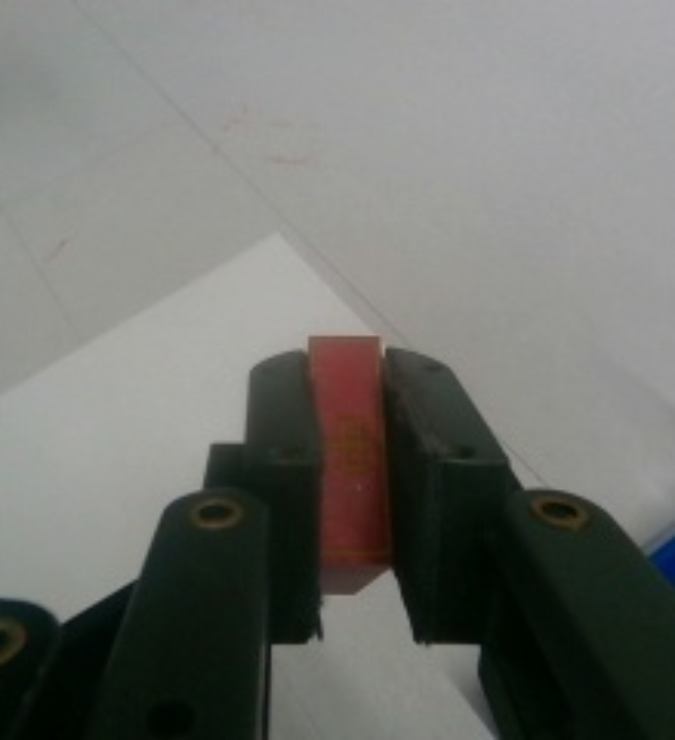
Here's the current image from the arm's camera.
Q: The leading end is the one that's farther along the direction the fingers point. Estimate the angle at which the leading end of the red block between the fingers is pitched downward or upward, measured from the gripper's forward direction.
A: Upward by 42 degrees.
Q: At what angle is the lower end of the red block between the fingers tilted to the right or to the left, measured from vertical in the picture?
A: To the right by 4 degrees.
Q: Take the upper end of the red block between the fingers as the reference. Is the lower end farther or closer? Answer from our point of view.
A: Closer.
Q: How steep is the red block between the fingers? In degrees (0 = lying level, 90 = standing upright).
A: 3 degrees.
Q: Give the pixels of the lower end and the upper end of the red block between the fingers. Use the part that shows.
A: (362, 577) and (344, 335)
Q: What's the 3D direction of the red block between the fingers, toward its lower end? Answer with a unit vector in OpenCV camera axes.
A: (0.06, 0.87, -0.49)
